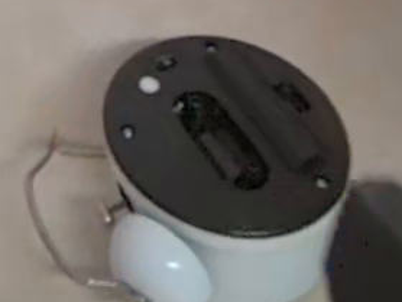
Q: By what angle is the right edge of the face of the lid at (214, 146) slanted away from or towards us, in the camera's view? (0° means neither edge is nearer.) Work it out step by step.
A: Normal (right, down, forward): [0.07, -0.65, -0.76]
Result: Away from us by 6°
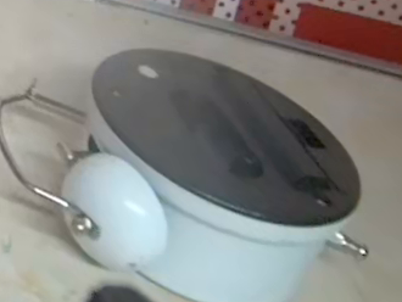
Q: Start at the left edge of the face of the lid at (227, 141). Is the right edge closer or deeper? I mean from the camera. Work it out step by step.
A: Normal (right, down, forward): [0.36, -0.75, -0.55]
Result: Deeper
